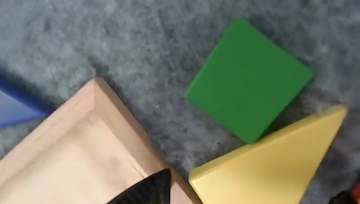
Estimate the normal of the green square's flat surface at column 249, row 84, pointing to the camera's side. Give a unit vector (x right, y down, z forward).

(-0.14, 0.22, -0.97)

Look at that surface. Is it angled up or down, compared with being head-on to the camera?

down

